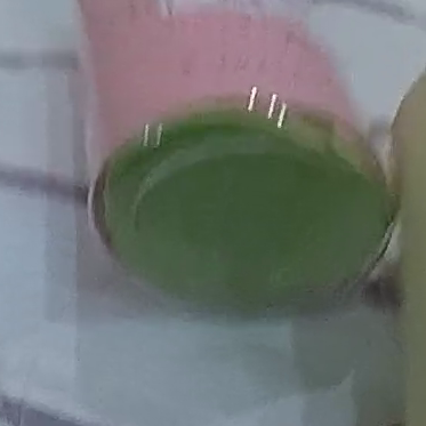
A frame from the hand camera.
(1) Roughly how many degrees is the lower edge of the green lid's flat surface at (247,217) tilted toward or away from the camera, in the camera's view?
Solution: 45 deg away
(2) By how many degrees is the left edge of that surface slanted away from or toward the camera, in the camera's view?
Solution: 7 deg toward
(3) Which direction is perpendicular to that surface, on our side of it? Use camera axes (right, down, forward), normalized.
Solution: x=0.07, y=0.70, z=-0.71
